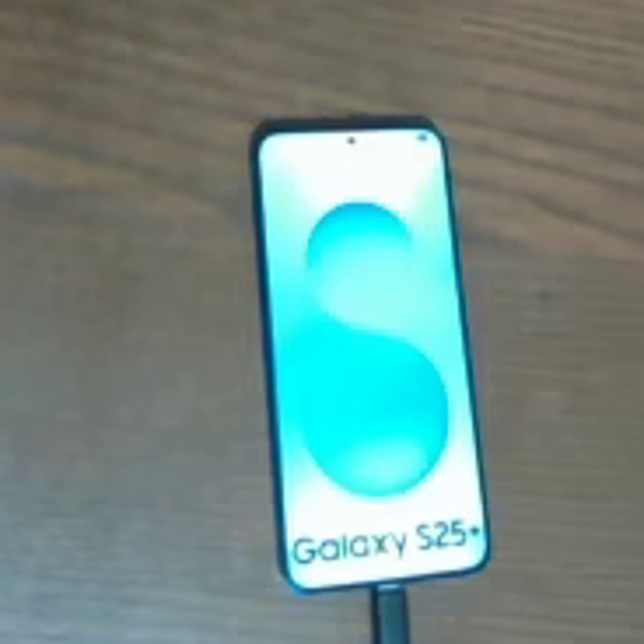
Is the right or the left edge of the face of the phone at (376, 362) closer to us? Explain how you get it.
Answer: Normal (right, down, forward): x=0.28, y=-0.05, z=-0.96
Result: left
